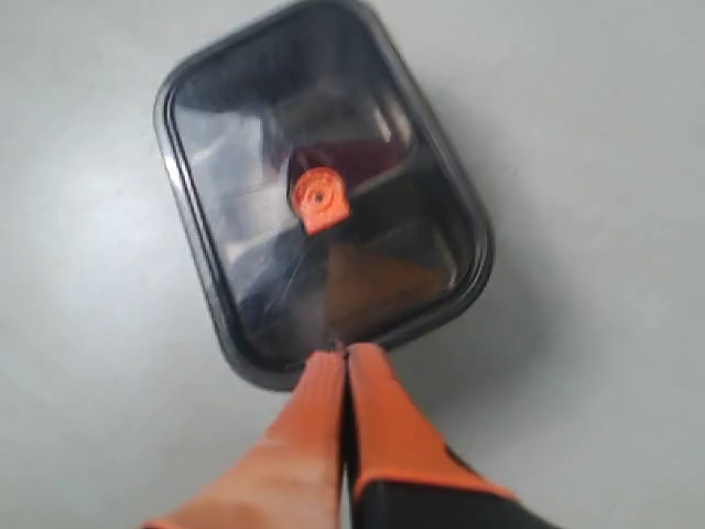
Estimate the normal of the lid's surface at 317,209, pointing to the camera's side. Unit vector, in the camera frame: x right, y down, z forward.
x=-0.16, y=-0.30, z=-0.94
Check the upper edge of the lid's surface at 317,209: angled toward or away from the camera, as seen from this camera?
away
